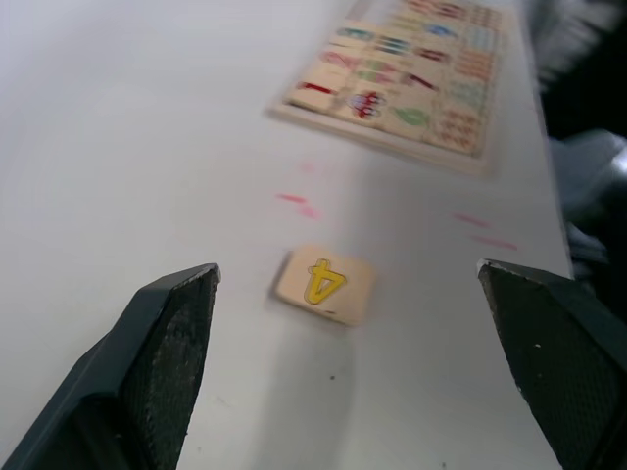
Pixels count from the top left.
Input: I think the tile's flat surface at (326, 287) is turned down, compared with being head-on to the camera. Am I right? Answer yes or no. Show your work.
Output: Normal (right, down, forward): x=0.06, y=-0.60, z=-0.80
Result: no
